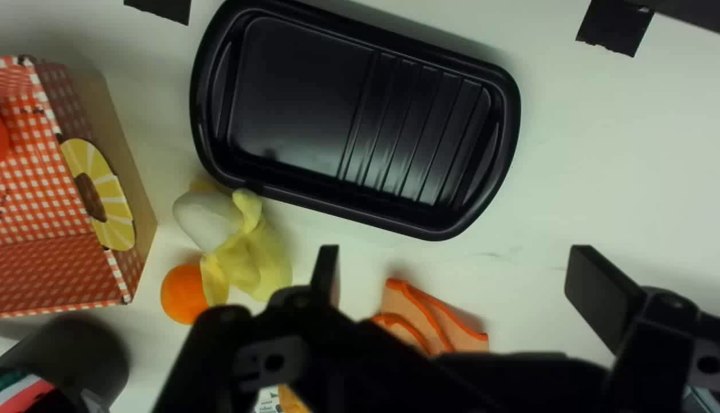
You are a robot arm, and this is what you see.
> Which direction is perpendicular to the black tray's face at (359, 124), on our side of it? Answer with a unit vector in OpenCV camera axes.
x=-0.04, y=0.41, z=-0.91
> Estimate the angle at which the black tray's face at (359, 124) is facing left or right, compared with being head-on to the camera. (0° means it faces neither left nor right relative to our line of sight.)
2 deg left.
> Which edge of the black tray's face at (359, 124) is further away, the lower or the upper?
The lower edge.
